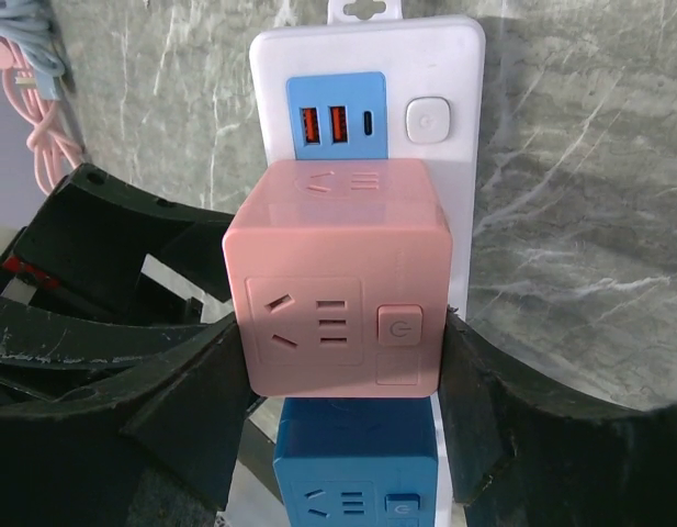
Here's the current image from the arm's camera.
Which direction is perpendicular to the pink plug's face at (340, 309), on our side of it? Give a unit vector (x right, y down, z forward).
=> [-0.06, 0.48, -0.87]
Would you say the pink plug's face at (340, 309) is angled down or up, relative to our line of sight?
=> down
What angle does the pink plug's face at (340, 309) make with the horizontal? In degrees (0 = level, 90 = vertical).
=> 40 degrees
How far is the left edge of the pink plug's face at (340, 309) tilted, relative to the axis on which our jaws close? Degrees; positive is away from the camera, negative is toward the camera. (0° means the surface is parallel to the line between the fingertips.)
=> 1
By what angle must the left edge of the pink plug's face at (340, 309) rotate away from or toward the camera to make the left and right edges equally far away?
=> turn it toward the camera by 4 degrees
